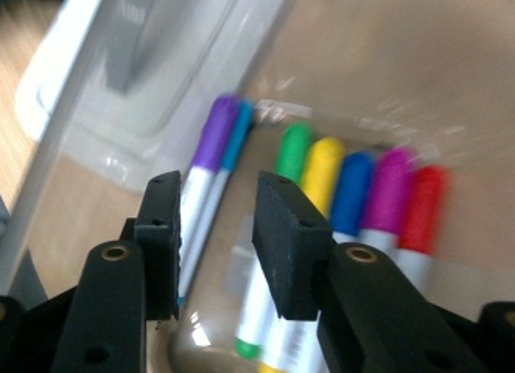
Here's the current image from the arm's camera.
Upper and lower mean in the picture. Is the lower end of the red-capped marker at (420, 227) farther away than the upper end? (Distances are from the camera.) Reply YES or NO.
NO
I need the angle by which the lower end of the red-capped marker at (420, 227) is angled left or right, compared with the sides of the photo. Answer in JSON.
{"direction": "left", "degrees": 12}
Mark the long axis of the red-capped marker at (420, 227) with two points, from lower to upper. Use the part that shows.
(407, 287) and (434, 166)
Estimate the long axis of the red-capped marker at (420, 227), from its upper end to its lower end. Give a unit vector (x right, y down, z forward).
x=-0.26, y=0.95, z=-0.17
